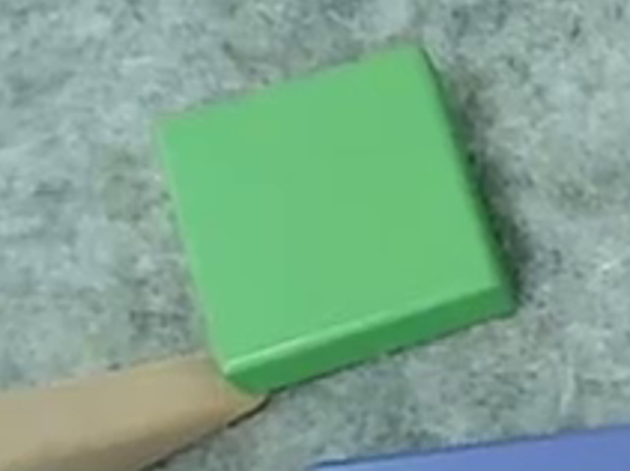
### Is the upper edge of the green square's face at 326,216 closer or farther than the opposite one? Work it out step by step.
Normal (right, down, forward): (-0.43, -0.42, -0.80)
Result: farther

